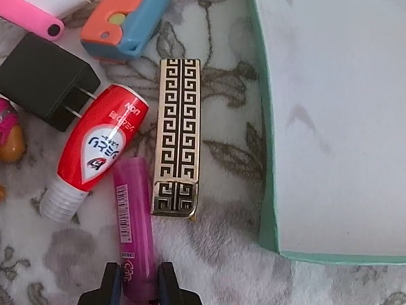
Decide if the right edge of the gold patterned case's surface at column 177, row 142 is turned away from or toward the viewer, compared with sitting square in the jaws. Toward
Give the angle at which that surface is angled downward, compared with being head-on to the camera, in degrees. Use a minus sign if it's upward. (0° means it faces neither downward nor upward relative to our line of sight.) -17
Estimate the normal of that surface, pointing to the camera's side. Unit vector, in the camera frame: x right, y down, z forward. x=0.08, y=-0.26, z=-0.96
